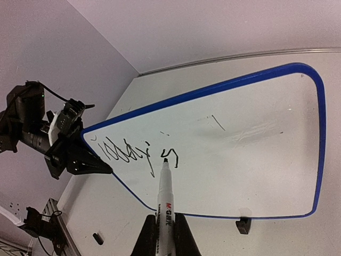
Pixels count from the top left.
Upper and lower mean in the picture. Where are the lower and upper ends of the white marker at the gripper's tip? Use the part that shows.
(165, 255) and (166, 158)
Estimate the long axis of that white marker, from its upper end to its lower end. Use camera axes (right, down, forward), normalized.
x=0.01, y=0.40, z=-0.91
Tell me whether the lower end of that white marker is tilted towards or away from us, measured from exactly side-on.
Towards.
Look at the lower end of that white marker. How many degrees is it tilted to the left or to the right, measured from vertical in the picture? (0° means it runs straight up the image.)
Left by 1 deg.
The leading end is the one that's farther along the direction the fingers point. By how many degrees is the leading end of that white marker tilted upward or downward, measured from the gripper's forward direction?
Down by 2 deg.
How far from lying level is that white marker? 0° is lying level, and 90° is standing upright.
19 deg.
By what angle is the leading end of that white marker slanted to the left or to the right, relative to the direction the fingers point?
Right by 1 deg.
